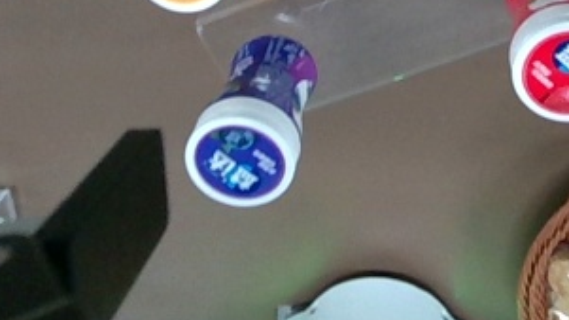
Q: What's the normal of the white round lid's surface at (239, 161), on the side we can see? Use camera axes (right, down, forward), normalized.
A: x=-0.17, y=0.55, z=-0.82
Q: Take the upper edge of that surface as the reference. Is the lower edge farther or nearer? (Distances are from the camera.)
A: farther
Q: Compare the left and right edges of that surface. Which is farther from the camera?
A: the left edge
